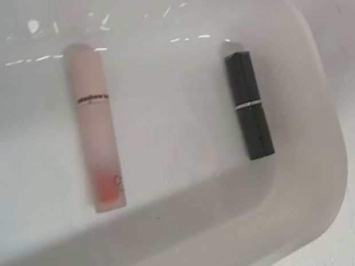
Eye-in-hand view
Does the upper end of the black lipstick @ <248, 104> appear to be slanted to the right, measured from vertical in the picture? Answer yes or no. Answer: No
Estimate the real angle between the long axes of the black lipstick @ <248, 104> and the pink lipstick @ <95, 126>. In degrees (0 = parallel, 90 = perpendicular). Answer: 8°
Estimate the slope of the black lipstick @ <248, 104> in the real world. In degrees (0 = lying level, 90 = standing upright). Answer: 3°
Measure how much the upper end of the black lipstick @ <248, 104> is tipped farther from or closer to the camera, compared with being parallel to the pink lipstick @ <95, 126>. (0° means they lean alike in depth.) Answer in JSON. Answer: {"direction": "closer", "degrees": 8}
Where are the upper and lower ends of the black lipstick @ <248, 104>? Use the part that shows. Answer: <234, 51> and <262, 157>
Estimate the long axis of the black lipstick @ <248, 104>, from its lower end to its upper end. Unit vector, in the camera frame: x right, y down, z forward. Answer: (-0.25, -0.97, -0.01)
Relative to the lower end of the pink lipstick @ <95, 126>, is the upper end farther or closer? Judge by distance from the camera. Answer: Farther
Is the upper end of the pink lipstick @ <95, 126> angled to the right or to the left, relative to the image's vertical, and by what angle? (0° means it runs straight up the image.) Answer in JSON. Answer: {"direction": "left", "degrees": 9}
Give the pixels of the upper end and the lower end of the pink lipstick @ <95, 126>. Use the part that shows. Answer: <81, 42> and <109, 210>
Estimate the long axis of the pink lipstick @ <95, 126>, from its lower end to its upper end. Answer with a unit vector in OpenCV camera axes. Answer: (-0.21, -0.97, 0.12)
